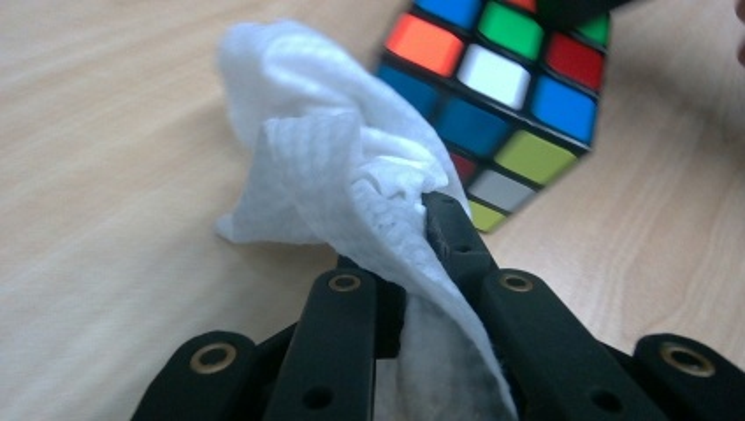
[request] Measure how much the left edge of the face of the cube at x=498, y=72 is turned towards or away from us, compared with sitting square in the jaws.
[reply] Towards by 7°
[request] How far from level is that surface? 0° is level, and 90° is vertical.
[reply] 6°
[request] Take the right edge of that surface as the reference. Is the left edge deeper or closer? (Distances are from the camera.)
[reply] Closer
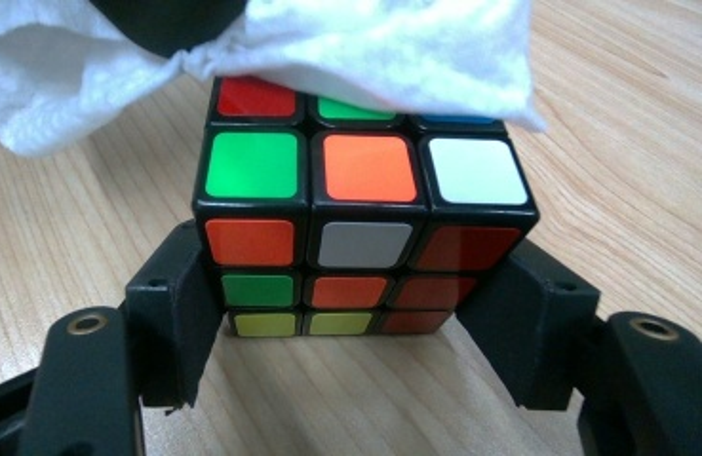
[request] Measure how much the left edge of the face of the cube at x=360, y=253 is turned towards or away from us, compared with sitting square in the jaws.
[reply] 0°
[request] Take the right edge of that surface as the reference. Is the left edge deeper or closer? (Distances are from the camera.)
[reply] Closer
